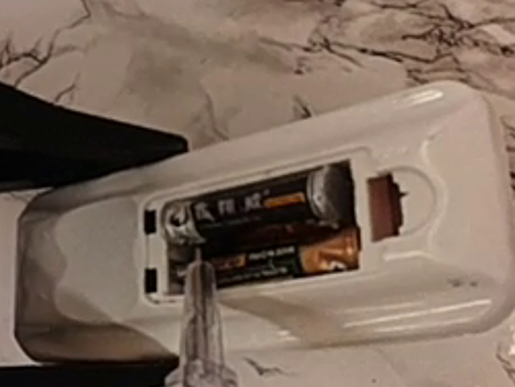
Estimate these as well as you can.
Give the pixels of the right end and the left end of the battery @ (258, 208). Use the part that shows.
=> (354, 189) and (162, 227)
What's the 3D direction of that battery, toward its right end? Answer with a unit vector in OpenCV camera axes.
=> [0.82, -0.17, -0.55]
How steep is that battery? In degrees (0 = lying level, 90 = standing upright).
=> 15 deg
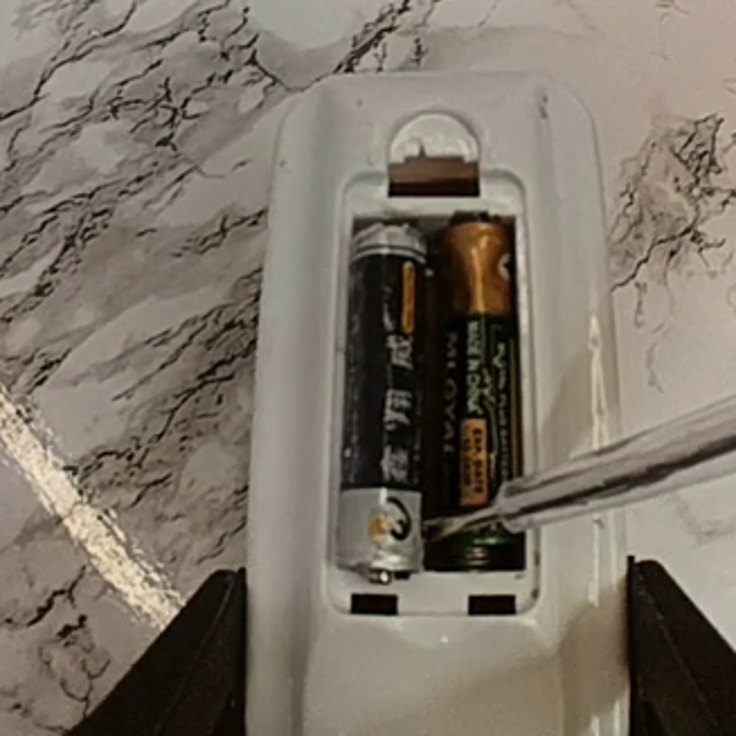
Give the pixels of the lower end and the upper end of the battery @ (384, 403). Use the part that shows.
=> (375, 583) and (395, 223)
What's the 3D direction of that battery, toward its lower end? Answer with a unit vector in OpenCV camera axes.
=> [-0.06, 0.96, -0.28]
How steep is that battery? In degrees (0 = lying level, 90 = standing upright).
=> 8 deg
